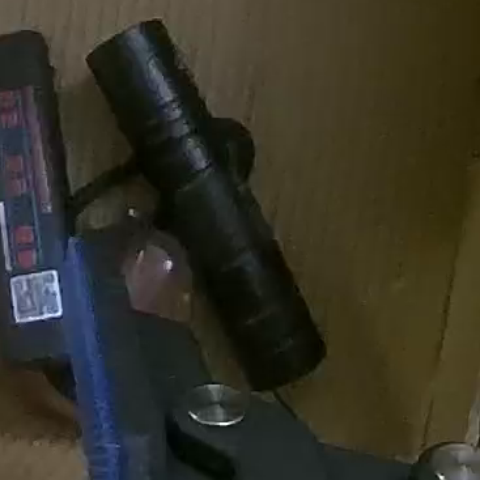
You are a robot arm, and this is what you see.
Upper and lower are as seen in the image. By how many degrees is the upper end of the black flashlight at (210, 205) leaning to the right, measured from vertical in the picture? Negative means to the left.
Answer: -27
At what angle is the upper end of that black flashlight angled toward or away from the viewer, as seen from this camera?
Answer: Toward the viewer by 3 degrees
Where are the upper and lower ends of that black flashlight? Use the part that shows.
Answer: (118, 34) and (297, 377)
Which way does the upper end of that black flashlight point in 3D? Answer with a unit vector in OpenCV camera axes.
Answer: [-0.46, -0.88, -0.10]
